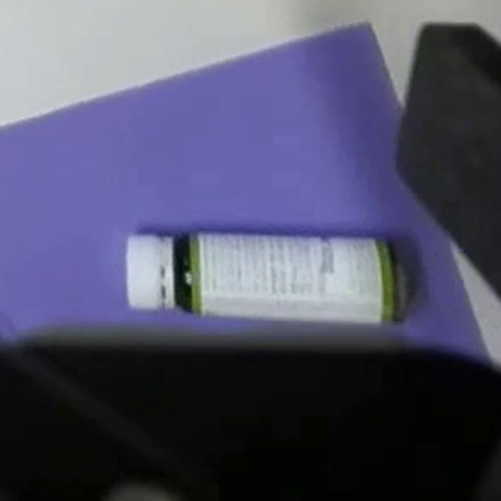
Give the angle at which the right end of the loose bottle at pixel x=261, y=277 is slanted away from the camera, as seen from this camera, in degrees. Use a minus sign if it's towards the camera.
1
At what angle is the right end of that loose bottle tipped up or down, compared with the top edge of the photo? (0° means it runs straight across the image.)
Down by 3 deg
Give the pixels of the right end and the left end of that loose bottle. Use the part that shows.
x=405, y=285 and x=126, y=270
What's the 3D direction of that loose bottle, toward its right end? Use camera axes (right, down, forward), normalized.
[1.00, 0.01, 0.01]
